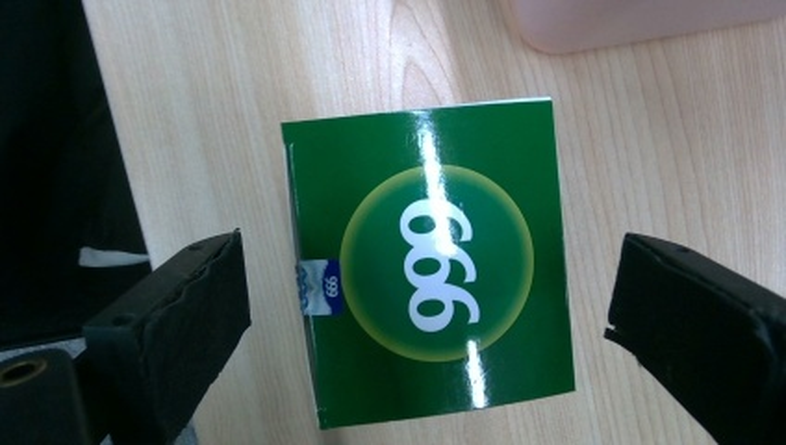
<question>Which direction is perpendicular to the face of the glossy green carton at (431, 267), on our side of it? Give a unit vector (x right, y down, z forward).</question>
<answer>(0.07, 0.04, -1.00)</answer>
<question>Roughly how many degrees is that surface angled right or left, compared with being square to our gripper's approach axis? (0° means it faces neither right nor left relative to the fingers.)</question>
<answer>4° right</answer>
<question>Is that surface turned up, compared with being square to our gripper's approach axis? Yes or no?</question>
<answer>Yes</answer>
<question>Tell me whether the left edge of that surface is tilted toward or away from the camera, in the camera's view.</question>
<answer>Toward the camera</answer>
